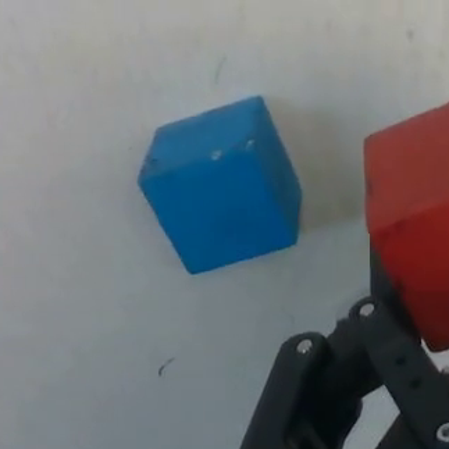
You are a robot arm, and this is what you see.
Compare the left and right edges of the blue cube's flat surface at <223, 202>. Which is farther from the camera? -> the left edge
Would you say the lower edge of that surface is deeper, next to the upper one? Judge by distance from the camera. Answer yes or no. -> yes
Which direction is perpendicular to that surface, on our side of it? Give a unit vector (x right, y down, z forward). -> [-0.12, 0.52, -0.84]
